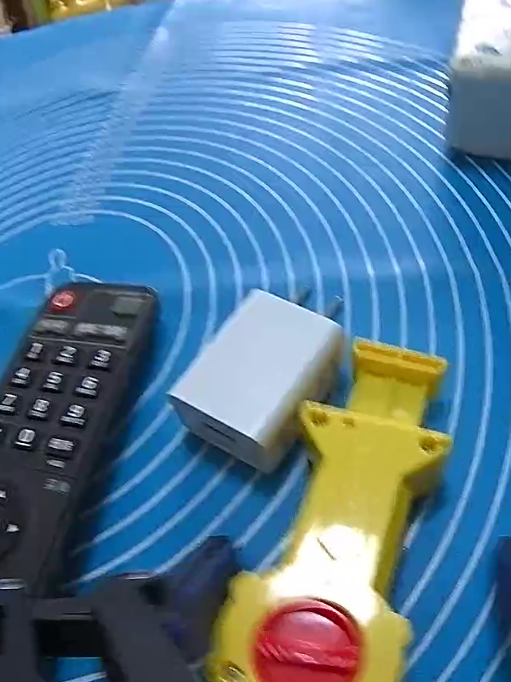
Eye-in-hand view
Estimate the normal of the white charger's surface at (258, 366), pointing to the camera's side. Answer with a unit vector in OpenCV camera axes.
x=-0.16, y=-0.61, z=-0.78

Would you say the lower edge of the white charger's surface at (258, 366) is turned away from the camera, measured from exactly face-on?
No.

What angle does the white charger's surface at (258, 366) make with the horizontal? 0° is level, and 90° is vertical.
1 deg.

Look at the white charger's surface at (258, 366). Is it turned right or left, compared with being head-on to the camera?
Left.

